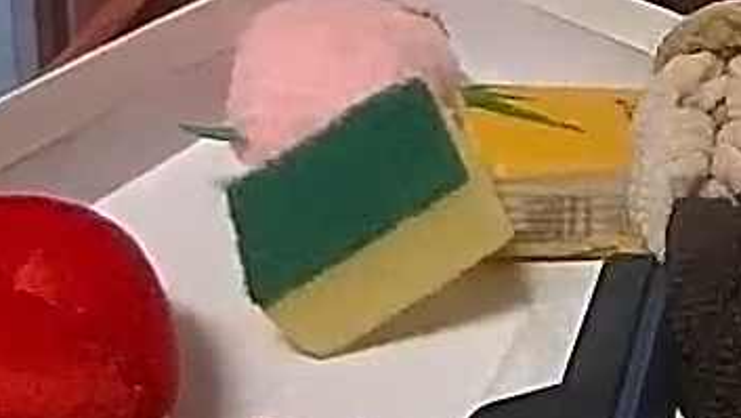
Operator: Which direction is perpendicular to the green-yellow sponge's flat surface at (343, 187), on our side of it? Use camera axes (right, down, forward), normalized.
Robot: (-0.43, -0.54, -0.72)
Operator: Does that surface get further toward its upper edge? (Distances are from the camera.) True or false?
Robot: True.
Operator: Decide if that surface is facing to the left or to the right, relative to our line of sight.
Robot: Left.
